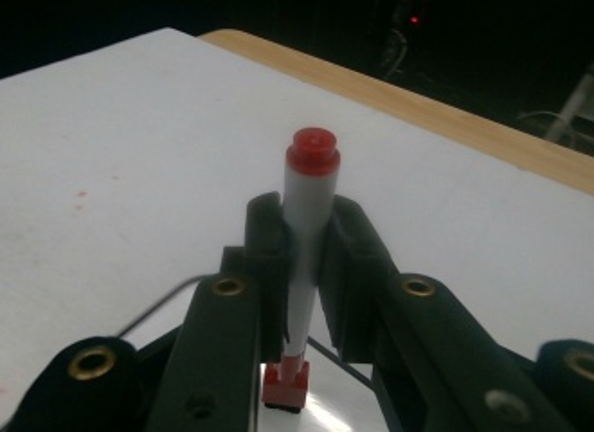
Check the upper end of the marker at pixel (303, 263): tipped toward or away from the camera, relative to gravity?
Away
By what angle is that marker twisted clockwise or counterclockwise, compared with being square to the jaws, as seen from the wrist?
1° clockwise
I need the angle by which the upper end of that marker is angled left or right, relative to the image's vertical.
5° right
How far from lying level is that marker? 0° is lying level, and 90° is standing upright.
74°
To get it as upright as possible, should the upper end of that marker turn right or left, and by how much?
Turn it 5° right
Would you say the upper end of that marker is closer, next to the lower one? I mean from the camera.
Yes
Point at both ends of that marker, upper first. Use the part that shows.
(314, 128) and (291, 409)
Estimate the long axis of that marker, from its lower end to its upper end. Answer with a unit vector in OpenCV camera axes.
(0.06, -0.88, -0.47)
